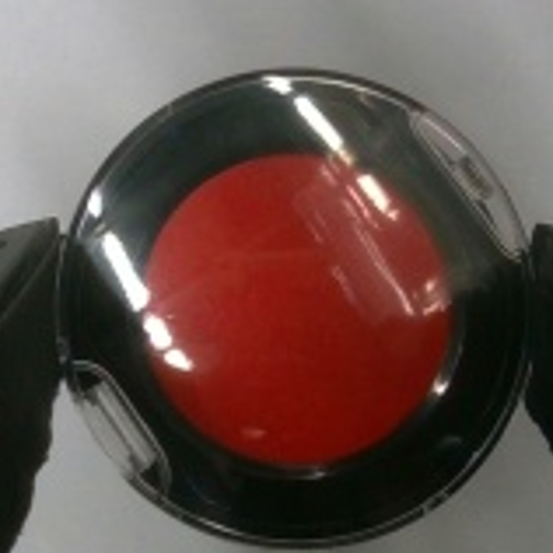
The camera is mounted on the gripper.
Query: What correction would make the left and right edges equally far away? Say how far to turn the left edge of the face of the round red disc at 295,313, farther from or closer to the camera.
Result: turn it farther from the camera by 5°
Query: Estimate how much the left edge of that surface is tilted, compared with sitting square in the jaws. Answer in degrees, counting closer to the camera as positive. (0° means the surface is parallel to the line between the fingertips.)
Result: -1
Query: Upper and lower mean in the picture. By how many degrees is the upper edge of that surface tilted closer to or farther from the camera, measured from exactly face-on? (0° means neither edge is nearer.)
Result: farther from the camera by 1°
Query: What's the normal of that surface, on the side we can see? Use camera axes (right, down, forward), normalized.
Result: (0.07, -0.06, -1.00)
